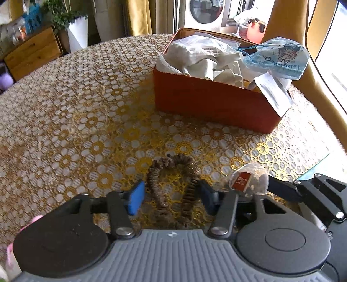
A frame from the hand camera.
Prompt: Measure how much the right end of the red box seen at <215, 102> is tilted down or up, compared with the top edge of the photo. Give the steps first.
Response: Ends: right <280, 121>; left <149, 90>
Result: Down by 13°.

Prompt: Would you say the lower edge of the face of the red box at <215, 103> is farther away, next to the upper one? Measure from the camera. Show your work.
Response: Normal (right, down, forward): x=-0.22, y=0.82, z=-0.53
Result: Yes.

